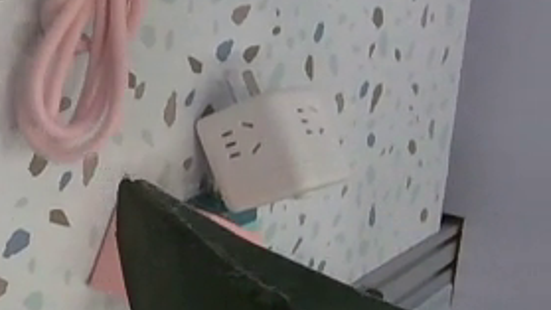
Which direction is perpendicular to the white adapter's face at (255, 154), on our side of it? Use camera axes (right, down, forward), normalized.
[-0.46, 0.10, -0.88]
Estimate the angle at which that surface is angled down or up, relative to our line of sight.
7° down
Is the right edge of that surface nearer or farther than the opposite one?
nearer
